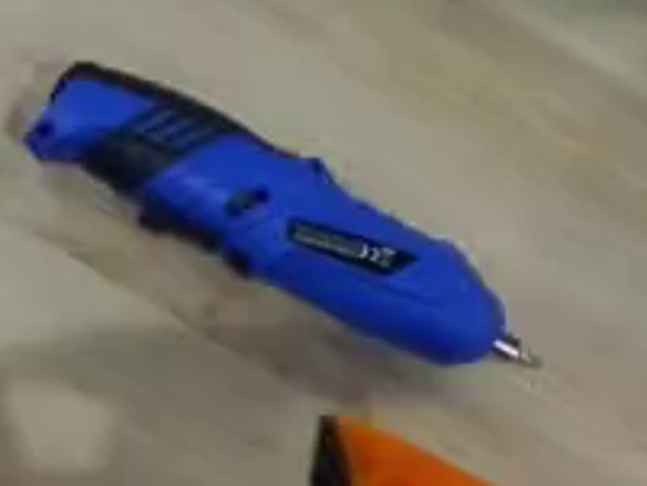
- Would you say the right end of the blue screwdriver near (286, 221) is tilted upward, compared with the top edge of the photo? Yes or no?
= No
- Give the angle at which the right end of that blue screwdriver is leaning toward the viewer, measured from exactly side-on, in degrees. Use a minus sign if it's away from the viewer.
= -6
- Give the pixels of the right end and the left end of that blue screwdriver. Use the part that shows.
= (537, 363) and (51, 89)
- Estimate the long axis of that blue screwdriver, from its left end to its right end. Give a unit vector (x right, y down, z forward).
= (0.85, 0.50, 0.14)
